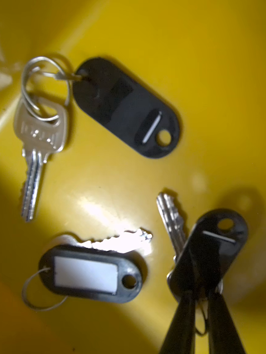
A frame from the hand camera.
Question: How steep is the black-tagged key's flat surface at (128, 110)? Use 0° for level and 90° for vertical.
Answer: 1°

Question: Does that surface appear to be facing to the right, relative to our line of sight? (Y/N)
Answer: N

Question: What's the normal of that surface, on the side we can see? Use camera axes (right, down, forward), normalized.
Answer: (-0.30, 0.12, -0.95)

